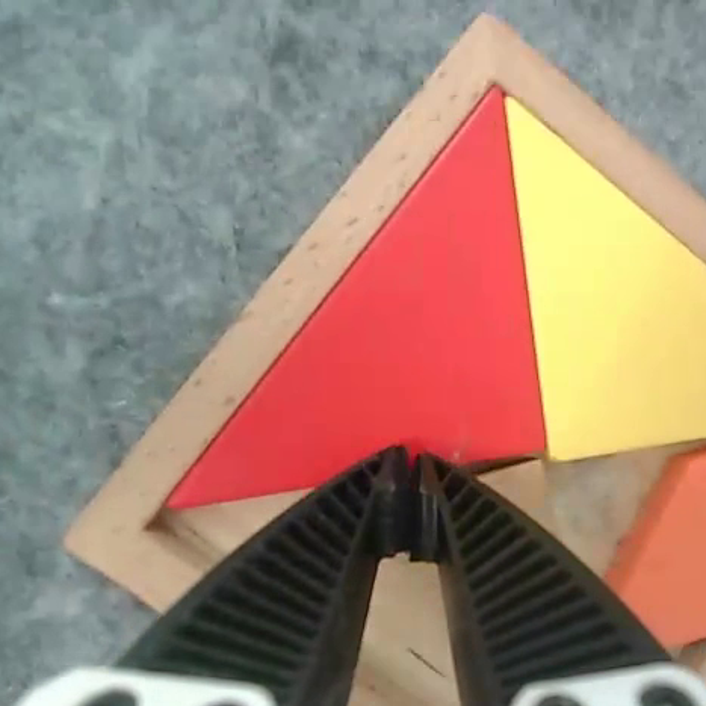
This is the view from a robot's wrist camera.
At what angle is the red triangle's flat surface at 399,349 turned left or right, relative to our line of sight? Right by 4°
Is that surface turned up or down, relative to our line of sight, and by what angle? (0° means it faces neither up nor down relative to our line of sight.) Up by 1°
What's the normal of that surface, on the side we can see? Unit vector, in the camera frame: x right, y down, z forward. [0.01, -0.02, -1.00]
